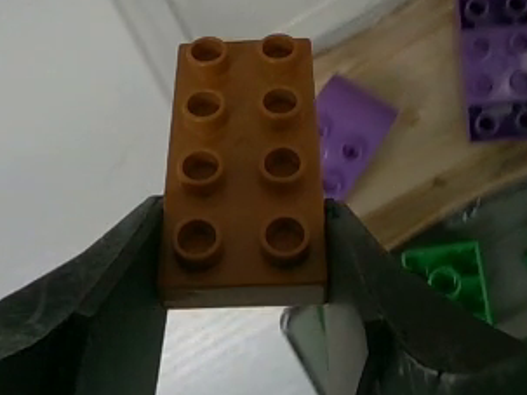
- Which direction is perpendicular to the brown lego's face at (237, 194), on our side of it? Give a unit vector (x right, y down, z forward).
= x=-0.07, y=-0.53, z=-0.84
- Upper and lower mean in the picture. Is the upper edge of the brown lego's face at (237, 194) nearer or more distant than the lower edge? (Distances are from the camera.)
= More distant
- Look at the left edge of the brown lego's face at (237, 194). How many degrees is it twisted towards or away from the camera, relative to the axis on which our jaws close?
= 3 deg away from the camera
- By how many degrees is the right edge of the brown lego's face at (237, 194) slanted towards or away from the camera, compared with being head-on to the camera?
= 7 deg towards the camera
